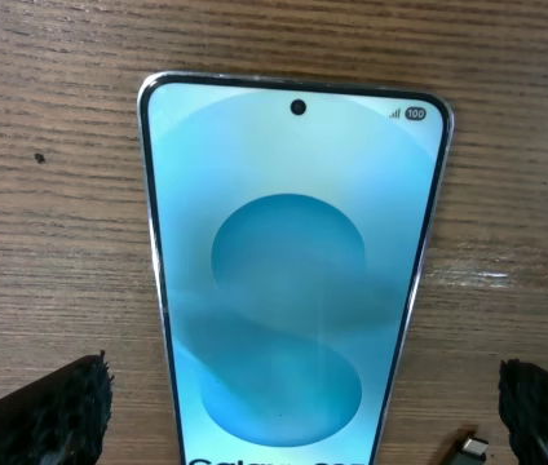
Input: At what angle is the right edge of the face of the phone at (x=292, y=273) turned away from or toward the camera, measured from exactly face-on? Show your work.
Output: Normal (right, down, forward): (-0.06, 0.46, -0.89)
Result: 1° toward
